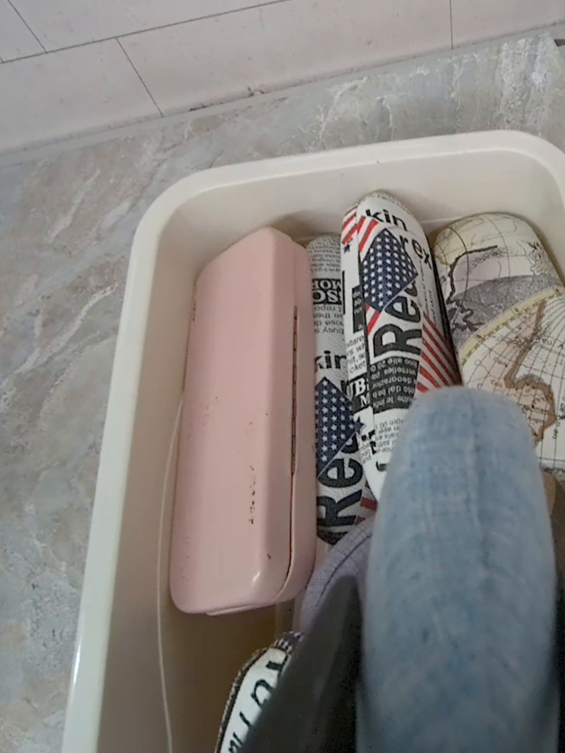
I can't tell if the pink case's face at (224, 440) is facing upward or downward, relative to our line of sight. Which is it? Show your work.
Normal (right, down, forward): [-0.75, -0.23, -0.62]
Result: up
